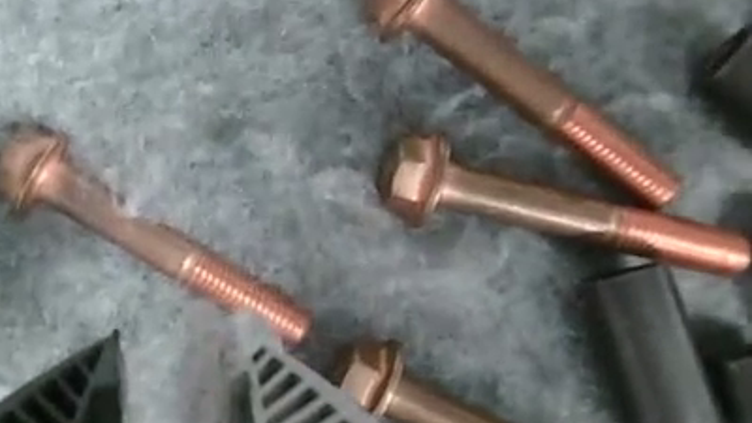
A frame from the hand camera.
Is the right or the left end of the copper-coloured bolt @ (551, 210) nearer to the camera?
The left end.
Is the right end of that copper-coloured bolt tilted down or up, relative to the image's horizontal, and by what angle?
14° down.
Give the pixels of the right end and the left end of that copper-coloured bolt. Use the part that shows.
(750, 261) and (381, 167)
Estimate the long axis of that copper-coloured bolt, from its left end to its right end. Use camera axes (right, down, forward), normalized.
x=0.95, y=0.26, z=0.20
